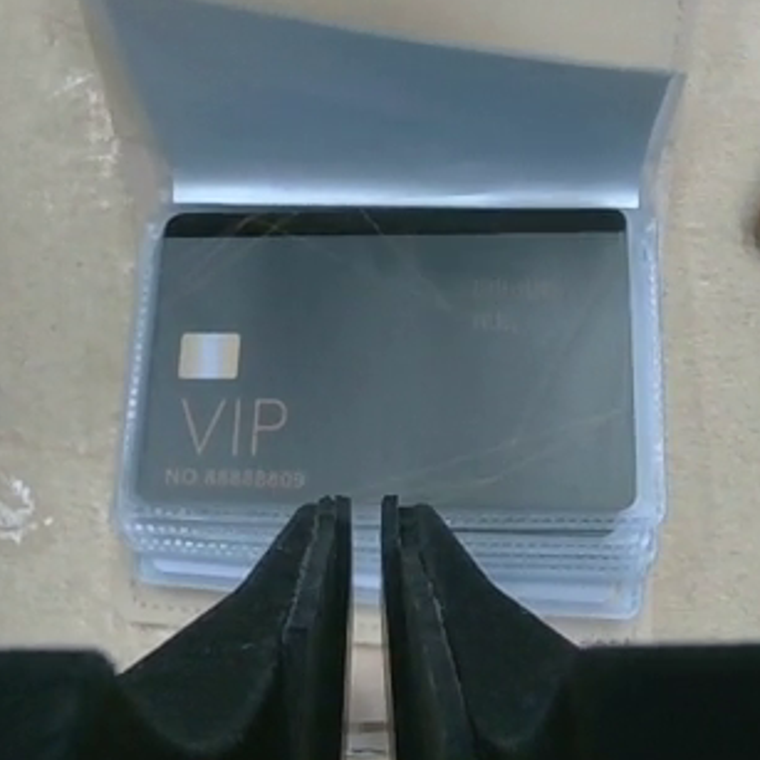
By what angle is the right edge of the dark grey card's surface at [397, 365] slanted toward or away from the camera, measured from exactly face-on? 6° toward
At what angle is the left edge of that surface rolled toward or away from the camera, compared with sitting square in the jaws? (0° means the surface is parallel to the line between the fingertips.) 7° away
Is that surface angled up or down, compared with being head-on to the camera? up
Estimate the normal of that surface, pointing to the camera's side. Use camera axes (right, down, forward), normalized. x=-0.11, y=-0.24, z=-0.96
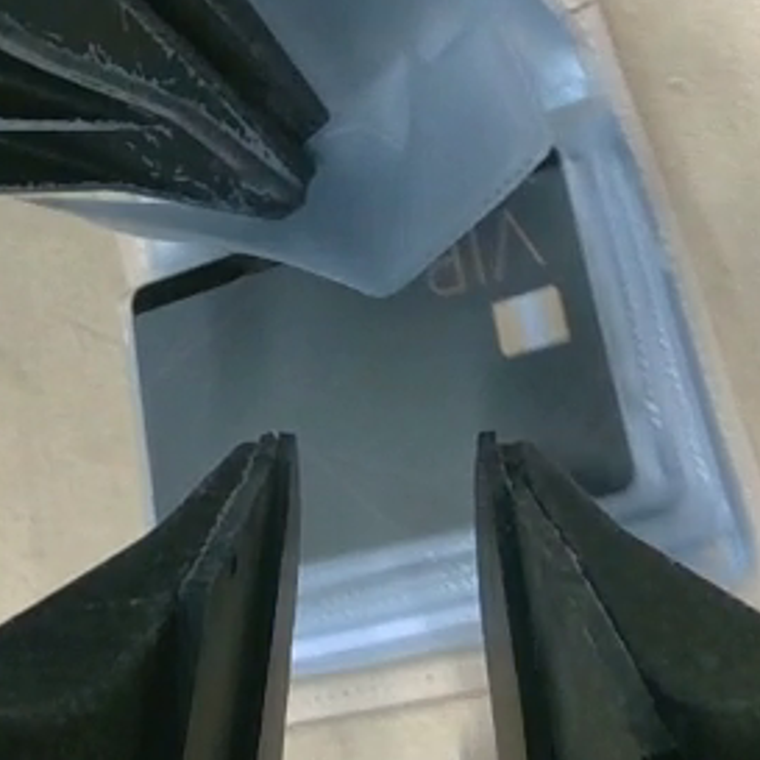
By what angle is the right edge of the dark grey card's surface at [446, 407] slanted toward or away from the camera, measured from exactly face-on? 24° toward
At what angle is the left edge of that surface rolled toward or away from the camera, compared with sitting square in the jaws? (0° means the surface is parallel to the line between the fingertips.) 27° away
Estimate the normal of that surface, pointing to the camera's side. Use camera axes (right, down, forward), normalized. x=-0.45, y=0.02, z=-0.89
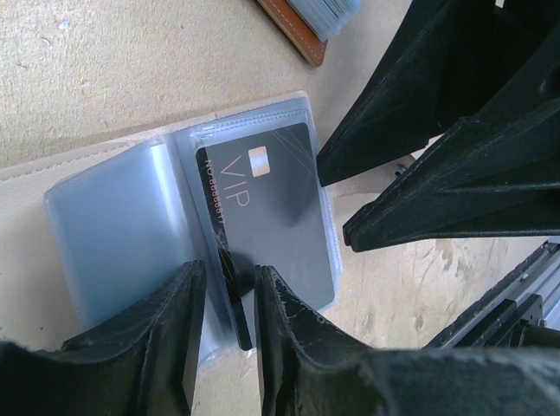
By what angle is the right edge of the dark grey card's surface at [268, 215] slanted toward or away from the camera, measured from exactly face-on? 37° away
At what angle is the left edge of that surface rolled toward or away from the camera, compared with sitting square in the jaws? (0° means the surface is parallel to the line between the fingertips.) 33° toward
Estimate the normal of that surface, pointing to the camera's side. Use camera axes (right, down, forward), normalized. x=0.62, y=0.10, z=-0.78
